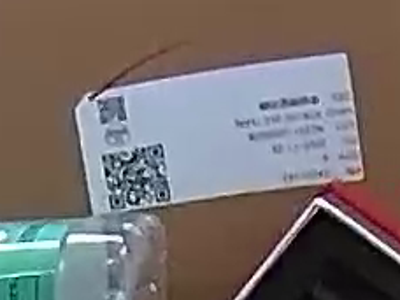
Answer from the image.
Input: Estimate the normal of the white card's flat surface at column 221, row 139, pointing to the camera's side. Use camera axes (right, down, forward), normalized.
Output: x=-0.22, y=-0.04, z=-0.97
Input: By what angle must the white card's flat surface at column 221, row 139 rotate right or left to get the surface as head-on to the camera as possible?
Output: Turn it right by 12 degrees
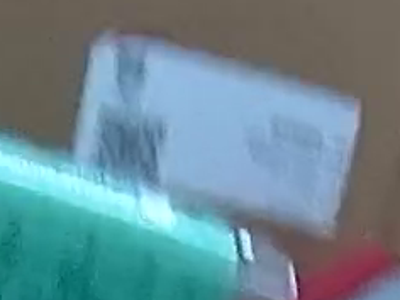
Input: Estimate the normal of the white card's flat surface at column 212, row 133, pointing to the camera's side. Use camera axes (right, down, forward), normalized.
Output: x=0.42, y=0.06, z=-0.90
